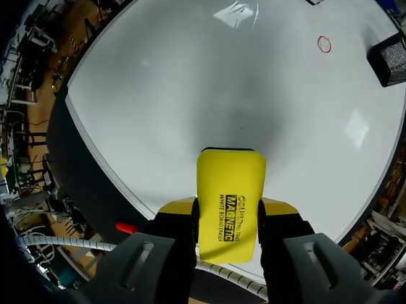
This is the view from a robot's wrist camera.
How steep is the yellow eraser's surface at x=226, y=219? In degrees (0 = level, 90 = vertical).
1 degree

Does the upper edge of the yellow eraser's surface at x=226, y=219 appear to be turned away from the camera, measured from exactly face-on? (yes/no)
no

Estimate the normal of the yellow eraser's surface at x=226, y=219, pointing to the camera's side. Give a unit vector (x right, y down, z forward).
(-0.16, 0.12, -0.98)

